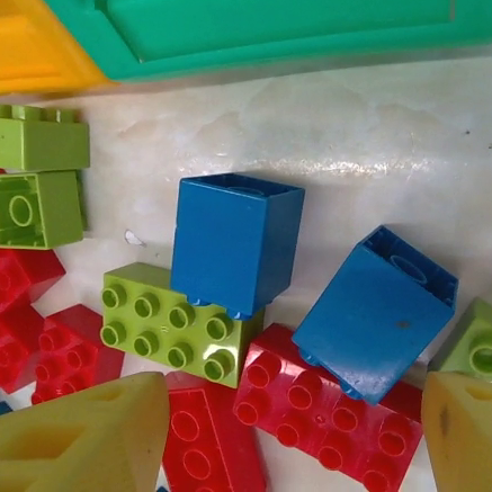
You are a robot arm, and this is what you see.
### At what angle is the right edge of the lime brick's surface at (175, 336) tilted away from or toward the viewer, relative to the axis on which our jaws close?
22 degrees toward

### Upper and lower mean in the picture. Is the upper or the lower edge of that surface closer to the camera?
upper

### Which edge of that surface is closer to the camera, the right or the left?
right

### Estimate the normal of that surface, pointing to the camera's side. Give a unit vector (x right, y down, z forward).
[-0.46, 0.18, -0.87]

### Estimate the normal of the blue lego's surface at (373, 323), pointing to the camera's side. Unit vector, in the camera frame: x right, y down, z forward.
[-0.46, 0.20, -0.87]

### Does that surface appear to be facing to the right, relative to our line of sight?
nope

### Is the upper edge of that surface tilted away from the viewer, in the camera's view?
nope

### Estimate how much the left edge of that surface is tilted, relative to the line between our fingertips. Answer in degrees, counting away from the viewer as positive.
22

